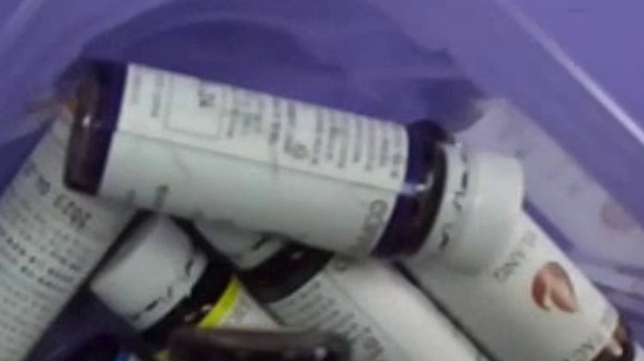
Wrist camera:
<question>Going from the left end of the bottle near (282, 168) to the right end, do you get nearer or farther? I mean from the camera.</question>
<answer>Farther</answer>
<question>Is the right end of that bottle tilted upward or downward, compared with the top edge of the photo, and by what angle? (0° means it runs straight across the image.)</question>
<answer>Down by 14°</answer>
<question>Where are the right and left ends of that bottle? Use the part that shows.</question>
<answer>(515, 225) and (61, 115)</answer>
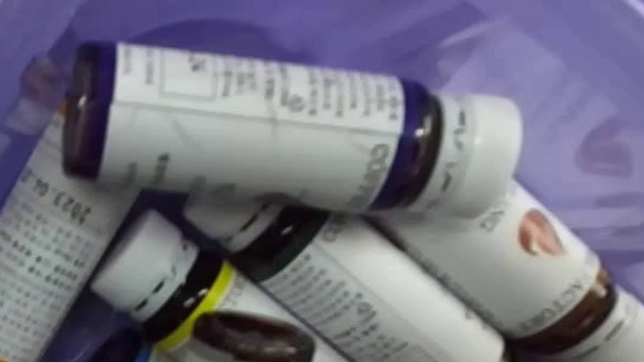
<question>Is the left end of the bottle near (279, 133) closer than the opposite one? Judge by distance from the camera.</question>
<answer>Yes</answer>
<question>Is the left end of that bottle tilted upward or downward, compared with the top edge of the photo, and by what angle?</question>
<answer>Up by 6°</answer>
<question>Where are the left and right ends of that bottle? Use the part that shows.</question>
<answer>(66, 110) and (517, 159)</answer>
